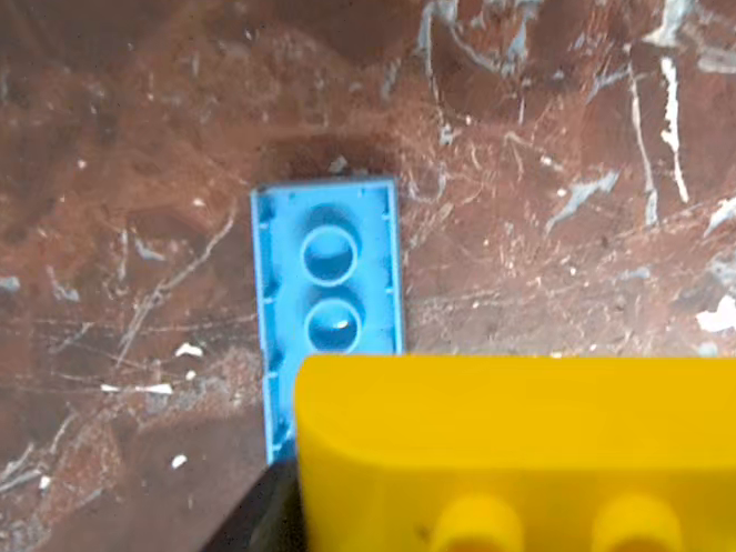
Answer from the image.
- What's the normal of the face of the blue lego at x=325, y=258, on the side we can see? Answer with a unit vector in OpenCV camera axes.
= x=-0.13, y=0.27, z=-0.95
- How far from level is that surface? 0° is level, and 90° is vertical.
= 0 degrees
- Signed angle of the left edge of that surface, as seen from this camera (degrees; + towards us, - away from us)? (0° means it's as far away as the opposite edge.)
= -11
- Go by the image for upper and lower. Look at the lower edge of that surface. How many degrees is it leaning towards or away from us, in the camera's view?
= away by 15 degrees
